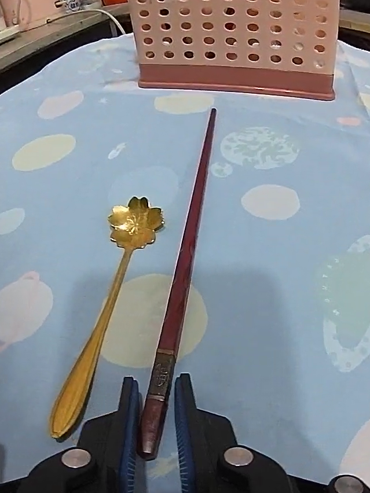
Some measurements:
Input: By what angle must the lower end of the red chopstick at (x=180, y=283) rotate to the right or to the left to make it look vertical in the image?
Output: turn it right by 11°
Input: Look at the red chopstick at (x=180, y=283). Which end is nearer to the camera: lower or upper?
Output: lower
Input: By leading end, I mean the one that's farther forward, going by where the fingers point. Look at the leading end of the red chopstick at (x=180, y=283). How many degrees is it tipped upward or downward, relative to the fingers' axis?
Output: up by 41°
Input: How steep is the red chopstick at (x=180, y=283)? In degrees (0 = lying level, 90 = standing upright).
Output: 1°
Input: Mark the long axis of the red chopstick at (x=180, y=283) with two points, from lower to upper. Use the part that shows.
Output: (x=144, y=459) and (x=214, y=107)
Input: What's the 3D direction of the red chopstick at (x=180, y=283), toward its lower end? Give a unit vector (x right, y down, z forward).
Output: [-0.15, 0.71, -0.68]
